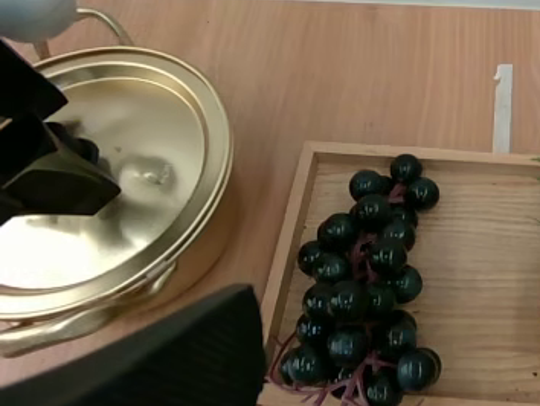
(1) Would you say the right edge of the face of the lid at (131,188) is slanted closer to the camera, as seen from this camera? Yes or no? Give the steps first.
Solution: Normal (right, down, forward): (-0.29, -0.43, -0.86)
Result: yes
